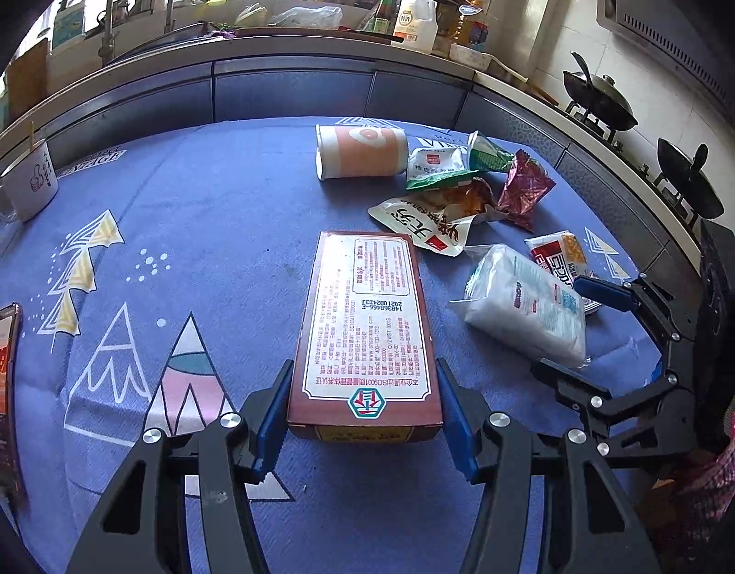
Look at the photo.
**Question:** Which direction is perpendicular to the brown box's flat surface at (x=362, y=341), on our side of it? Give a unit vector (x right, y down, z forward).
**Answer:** (0.05, -0.69, -0.72)

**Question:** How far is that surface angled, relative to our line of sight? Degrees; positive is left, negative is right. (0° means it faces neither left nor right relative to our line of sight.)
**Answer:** -3

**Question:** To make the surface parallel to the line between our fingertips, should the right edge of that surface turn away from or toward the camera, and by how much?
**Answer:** turn it toward the camera by 1 degree

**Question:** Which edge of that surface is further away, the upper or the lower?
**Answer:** upper

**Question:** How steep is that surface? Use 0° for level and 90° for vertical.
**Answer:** 10 degrees

